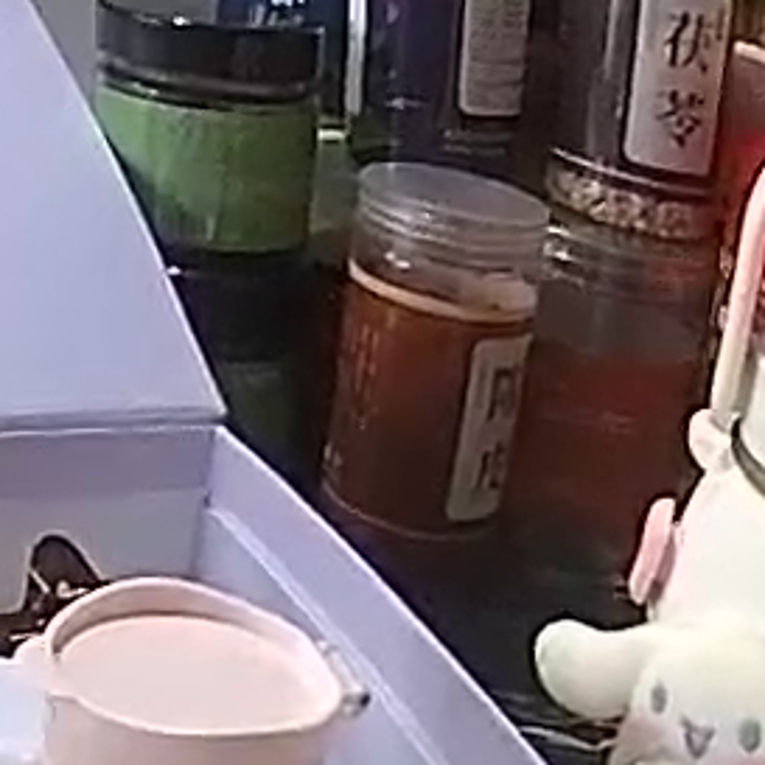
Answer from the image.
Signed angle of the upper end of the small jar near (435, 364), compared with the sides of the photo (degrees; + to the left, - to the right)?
-7

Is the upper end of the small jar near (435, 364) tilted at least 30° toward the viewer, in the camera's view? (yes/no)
No.

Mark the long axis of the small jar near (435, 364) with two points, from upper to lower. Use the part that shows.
(457, 168) and (407, 560)

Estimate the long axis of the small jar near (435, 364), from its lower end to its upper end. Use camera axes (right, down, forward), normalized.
(0.15, -0.95, -0.27)

